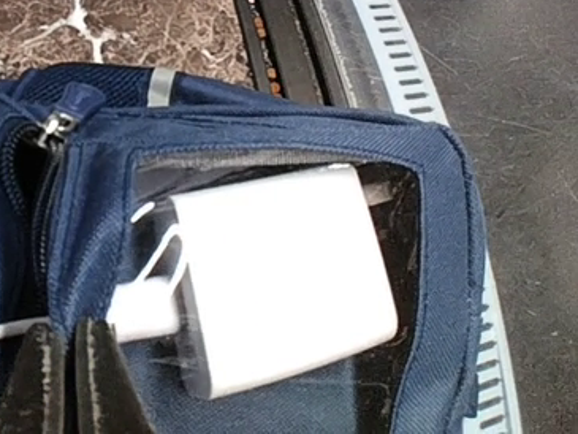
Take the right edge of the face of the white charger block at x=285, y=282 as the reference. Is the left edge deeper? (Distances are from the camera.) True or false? False.
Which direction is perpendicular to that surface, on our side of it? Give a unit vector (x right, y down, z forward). x=0.37, y=-0.23, z=-0.90
